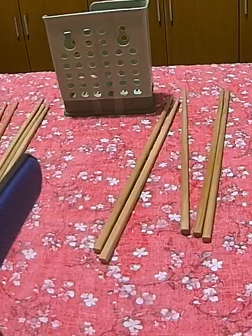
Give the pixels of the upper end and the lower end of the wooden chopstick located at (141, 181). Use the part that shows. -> (179, 99) and (102, 262)
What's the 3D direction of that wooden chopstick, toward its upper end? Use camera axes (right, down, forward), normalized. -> (0.35, -0.64, 0.68)
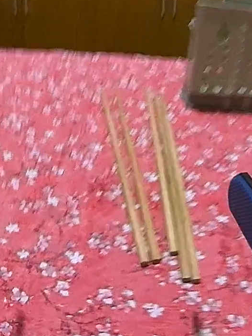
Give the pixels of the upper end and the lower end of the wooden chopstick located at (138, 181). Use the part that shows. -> (118, 98) and (157, 263)
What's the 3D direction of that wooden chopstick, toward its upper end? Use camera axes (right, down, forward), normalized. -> (-0.14, -0.68, 0.72)
